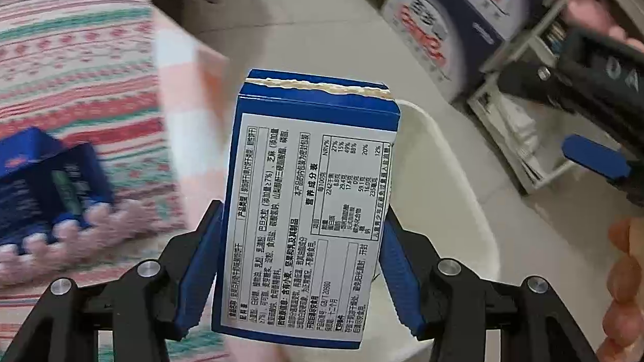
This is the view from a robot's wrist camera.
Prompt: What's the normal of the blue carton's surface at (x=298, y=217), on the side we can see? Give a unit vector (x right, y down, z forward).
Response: (0.08, 0.05, -1.00)

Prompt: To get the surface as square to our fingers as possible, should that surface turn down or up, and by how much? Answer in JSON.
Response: {"turn": "down", "degrees": 22}

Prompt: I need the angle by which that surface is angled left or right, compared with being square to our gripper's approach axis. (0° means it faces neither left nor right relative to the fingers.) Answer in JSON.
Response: {"direction": "none", "degrees": 0}

